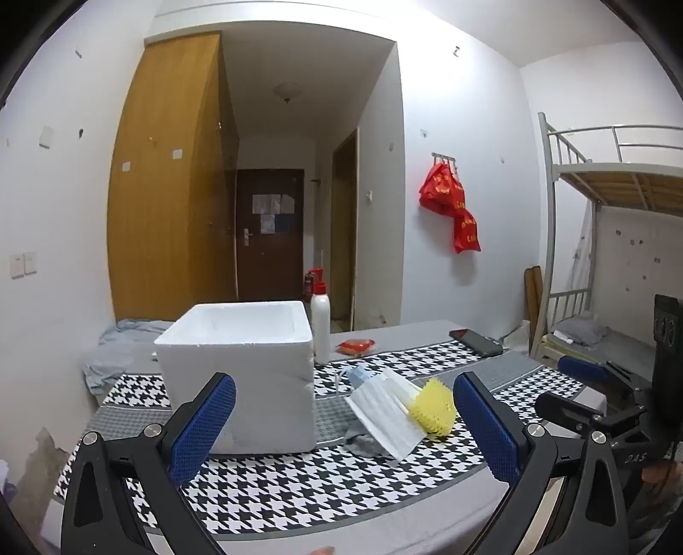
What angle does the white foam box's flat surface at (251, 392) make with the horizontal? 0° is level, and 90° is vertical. 90 degrees
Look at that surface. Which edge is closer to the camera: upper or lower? the upper edge
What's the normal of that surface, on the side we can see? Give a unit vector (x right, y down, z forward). x=0.22, y=0.15, z=-0.96
